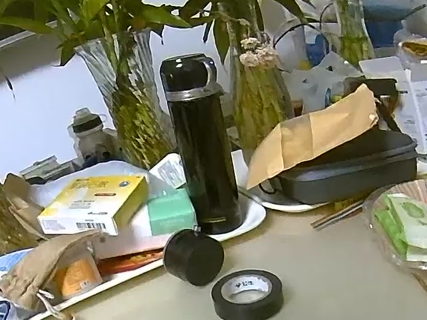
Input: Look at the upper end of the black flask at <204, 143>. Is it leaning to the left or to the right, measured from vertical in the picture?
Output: To the left.
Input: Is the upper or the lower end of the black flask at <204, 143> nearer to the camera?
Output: The upper end.
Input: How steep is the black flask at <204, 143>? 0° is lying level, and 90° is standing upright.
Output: 87°.
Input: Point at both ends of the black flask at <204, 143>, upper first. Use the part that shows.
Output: <185, 55> and <220, 233>
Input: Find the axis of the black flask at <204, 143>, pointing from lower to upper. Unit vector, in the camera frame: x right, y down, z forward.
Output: (-0.15, -0.95, -0.29)
